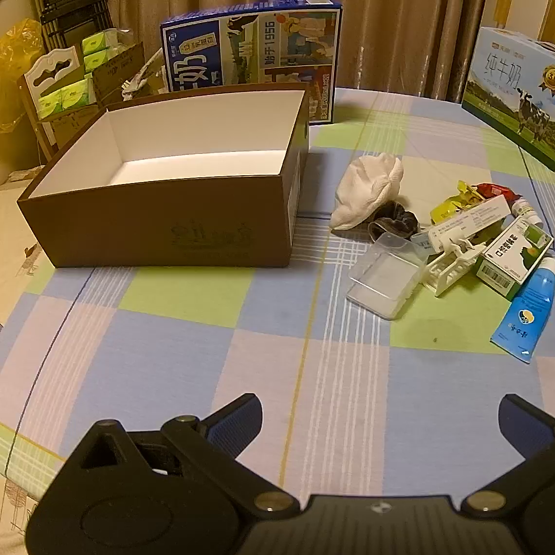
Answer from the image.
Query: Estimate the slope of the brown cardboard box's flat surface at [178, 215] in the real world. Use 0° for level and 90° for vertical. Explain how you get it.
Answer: Normal (right, down, forward): (-0.12, 0.77, -0.63)
Up: (-0.11, -0.66, -0.75)
Result: 89 degrees
